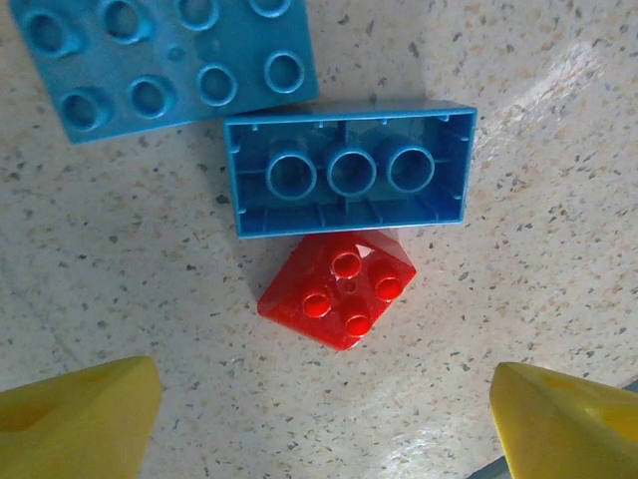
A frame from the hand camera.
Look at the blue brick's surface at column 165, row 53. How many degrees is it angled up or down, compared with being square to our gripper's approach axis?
Down by 1°.

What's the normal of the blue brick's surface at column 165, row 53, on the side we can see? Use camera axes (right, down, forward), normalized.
[0.09, 0.46, -0.88]

